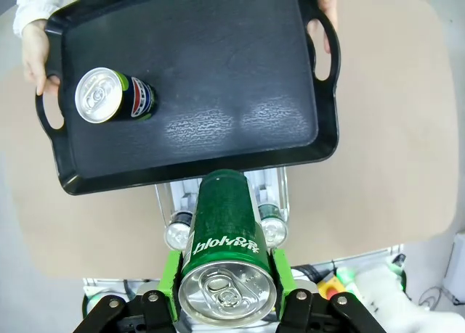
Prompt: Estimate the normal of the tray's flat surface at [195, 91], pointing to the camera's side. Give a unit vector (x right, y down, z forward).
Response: (-0.02, 0.21, -0.98)

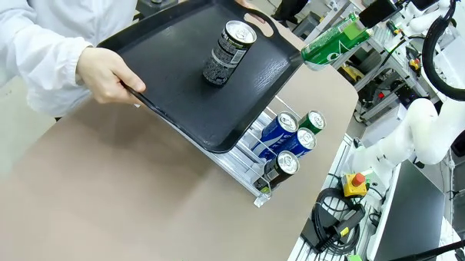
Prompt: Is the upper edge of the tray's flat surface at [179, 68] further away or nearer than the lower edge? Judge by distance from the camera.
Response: further away

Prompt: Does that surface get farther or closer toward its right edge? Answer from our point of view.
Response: farther

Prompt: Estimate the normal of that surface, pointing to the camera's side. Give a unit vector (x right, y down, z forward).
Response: (0.41, -0.46, -0.78)

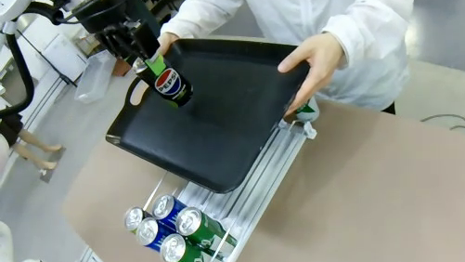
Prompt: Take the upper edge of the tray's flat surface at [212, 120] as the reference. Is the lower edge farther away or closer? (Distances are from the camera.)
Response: closer

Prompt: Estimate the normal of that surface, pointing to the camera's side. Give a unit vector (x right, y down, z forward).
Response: (-0.50, -0.48, -0.72)

